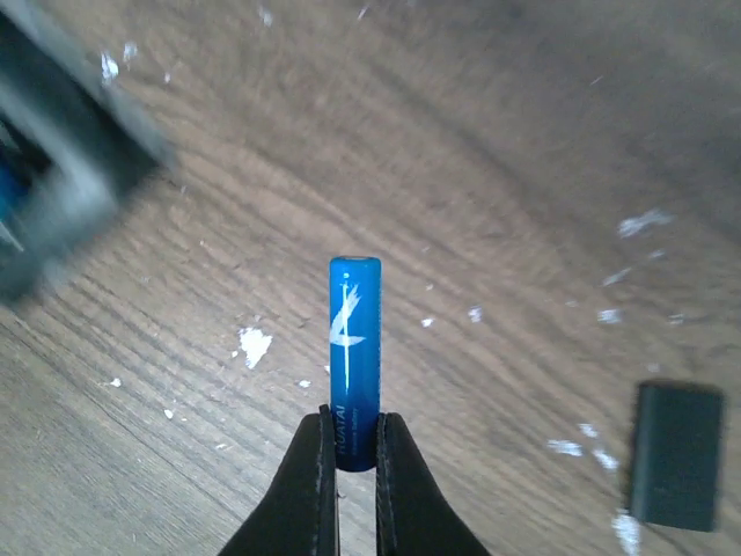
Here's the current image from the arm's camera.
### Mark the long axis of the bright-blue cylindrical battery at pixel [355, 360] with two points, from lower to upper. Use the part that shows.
[355, 470] and [355, 257]

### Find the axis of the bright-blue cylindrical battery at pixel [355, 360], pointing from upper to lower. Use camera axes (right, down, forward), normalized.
[0.00, 0.98, 0.18]

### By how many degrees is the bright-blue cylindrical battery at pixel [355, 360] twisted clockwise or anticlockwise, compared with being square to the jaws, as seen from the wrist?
0°

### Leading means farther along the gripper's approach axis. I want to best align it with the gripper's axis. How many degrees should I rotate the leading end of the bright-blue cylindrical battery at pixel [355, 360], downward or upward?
turn it down by 75°

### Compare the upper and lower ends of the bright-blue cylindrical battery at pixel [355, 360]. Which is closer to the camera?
upper

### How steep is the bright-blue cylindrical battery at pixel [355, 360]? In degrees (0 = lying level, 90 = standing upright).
9°

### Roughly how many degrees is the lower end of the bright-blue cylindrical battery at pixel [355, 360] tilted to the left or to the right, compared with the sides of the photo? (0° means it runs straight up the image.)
0°

